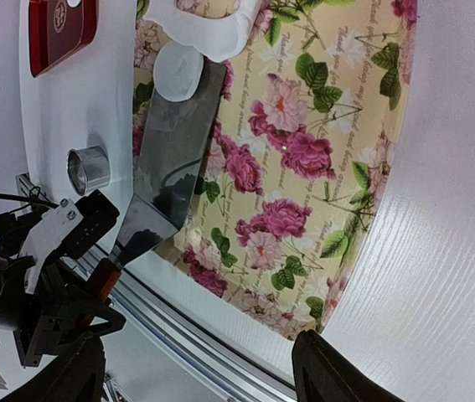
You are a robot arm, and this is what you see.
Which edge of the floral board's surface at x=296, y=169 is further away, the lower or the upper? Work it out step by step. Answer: Normal (right, down, forward): x=-0.58, y=0.29, z=-0.76
Result: Lower
